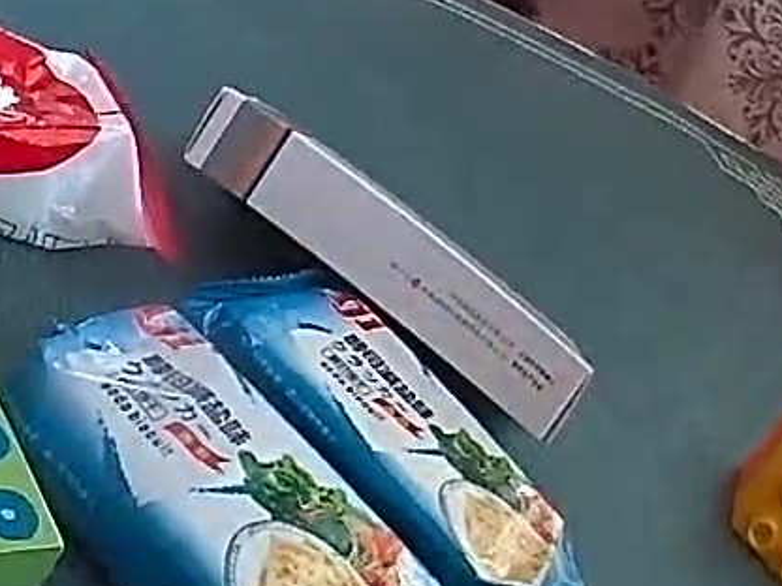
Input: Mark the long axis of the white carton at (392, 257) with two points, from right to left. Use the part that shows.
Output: (571, 410) and (202, 118)
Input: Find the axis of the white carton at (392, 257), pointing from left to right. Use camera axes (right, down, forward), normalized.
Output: [0.80, 0.60, -0.04]
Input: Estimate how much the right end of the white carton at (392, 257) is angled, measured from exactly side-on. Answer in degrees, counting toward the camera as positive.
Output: 3
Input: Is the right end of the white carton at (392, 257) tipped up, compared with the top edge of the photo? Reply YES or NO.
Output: NO
